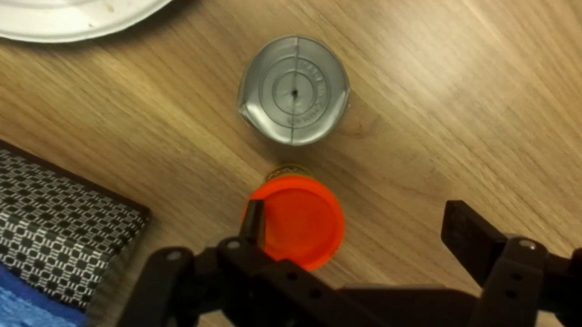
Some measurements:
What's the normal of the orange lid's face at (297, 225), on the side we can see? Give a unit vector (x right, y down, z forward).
[0.02, 0.29, -0.96]

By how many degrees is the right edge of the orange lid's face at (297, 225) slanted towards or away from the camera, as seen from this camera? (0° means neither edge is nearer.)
away from the camera by 3°

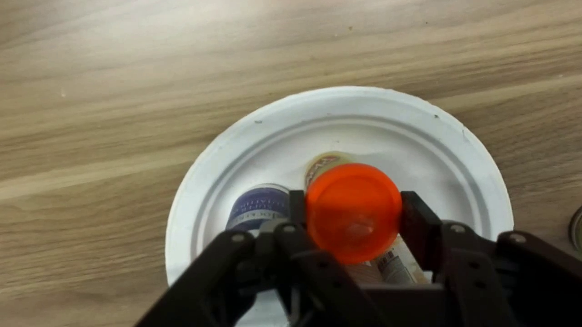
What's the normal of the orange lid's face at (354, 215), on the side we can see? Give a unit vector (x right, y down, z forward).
[0.06, 0.17, -0.98]

